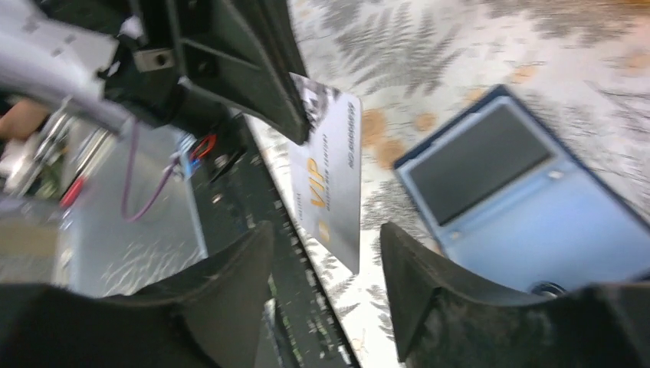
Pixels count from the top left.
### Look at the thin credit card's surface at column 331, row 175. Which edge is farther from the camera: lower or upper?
Lower

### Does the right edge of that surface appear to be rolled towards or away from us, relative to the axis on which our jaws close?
Towards

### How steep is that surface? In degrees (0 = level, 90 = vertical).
43 degrees

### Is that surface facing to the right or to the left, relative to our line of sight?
Left

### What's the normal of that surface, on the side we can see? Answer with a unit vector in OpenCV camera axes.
x=-0.78, y=0.36, z=-0.51

